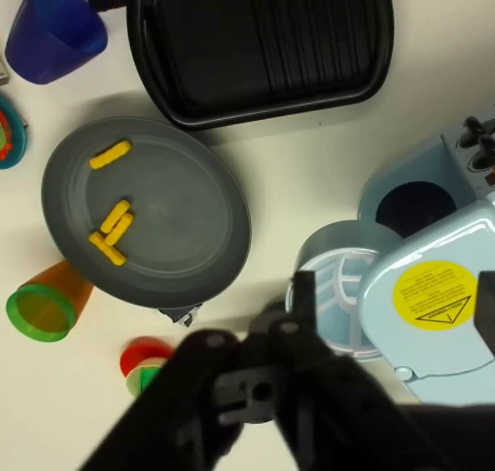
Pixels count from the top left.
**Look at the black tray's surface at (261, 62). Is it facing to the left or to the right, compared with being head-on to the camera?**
Left.

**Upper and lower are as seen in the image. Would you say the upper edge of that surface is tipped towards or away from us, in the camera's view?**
Towards.

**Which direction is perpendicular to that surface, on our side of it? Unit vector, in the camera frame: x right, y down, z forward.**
(-0.19, 0.50, -0.84)

